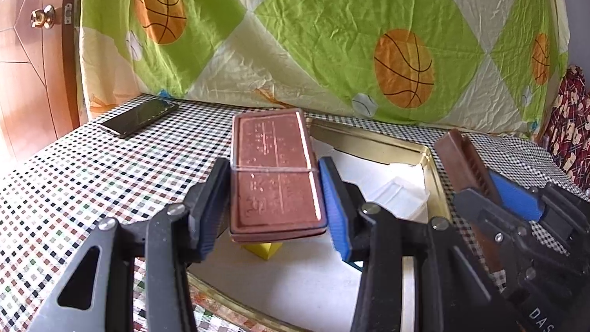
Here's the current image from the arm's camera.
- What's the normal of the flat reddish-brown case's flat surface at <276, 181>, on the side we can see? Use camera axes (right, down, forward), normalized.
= x=0.05, y=-0.52, z=-0.85
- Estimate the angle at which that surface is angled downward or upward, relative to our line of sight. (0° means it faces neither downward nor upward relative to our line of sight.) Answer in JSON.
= {"direction": "up", "degrees": 27}
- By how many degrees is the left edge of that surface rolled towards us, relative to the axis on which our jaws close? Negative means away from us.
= -2
